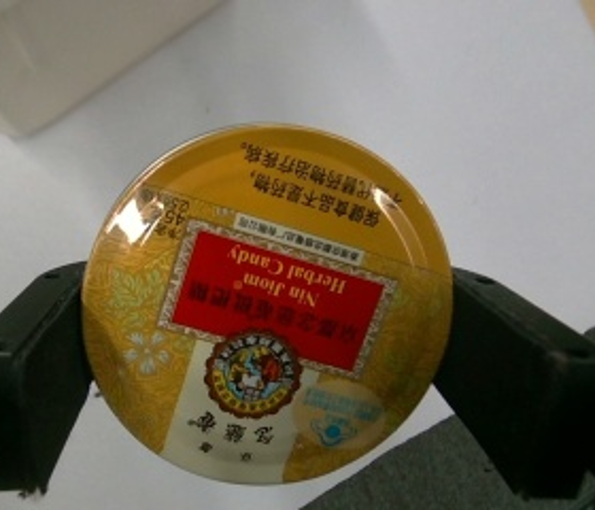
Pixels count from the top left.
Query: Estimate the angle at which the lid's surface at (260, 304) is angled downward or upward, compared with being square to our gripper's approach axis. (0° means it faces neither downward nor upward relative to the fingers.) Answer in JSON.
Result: {"direction": "up", "degrees": 8}
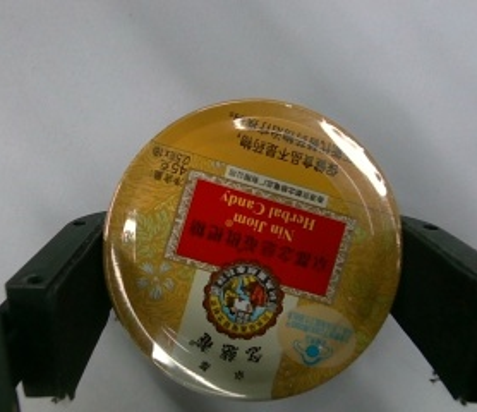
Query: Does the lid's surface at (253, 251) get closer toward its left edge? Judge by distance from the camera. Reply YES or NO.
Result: YES
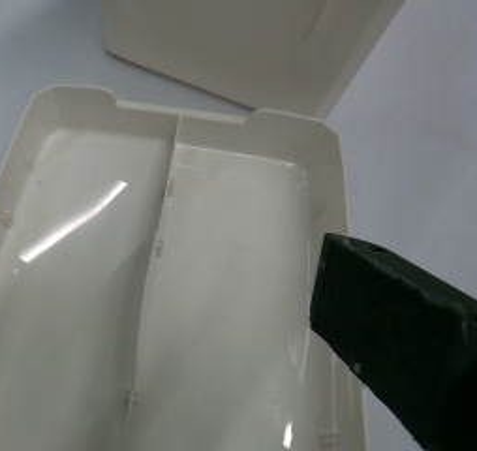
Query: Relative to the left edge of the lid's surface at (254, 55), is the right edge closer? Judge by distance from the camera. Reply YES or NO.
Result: YES
